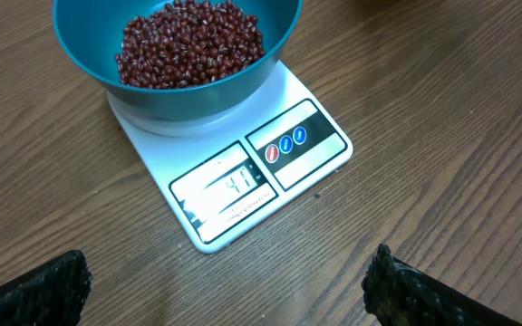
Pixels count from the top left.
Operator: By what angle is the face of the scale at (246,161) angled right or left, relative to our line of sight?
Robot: Right by 4 degrees.
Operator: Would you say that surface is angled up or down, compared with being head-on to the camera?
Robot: Up.
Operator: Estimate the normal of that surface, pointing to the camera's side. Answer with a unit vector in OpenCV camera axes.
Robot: (0.11, -0.31, -0.94)
